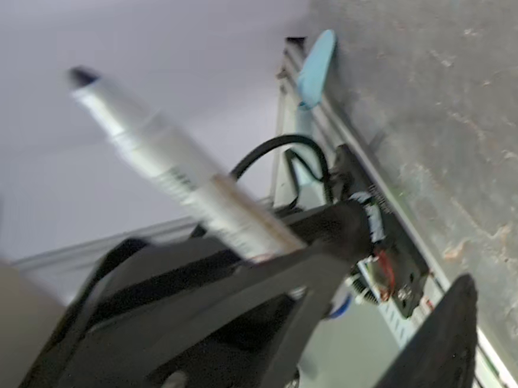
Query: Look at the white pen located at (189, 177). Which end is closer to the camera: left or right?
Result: the left end
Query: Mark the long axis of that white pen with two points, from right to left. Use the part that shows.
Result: (286, 265) and (71, 69)
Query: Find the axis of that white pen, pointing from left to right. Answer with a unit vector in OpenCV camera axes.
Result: x=0.59, y=0.68, z=0.44
